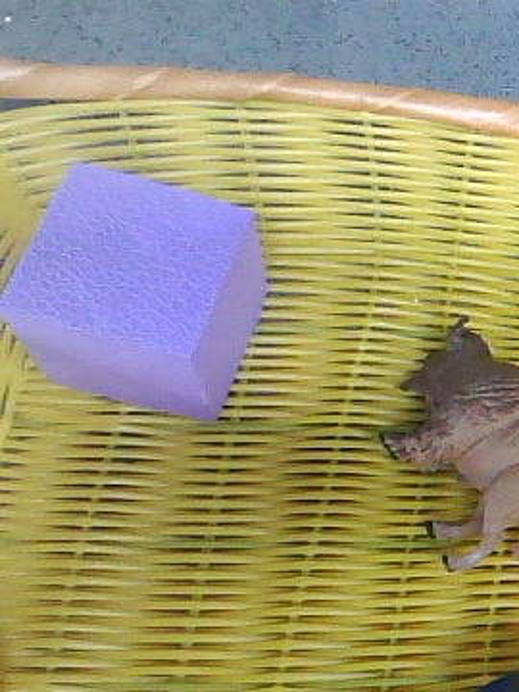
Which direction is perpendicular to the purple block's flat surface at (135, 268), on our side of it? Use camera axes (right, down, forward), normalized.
[-0.08, -0.46, -0.89]
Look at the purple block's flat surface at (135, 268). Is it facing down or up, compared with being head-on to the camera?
up
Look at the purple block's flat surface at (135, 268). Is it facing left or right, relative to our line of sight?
left
